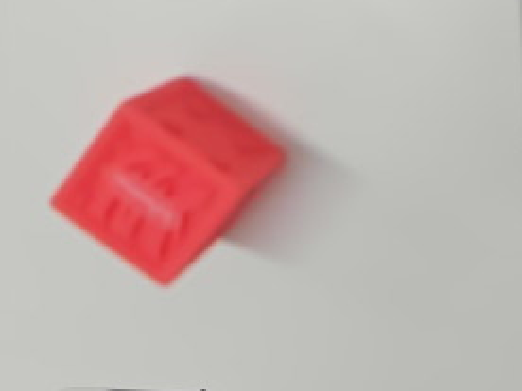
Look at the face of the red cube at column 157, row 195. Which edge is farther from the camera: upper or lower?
Lower.
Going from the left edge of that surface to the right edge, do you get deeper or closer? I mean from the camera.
Closer.
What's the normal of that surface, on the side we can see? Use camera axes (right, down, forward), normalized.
x=-0.34, y=0.30, z=-0.89
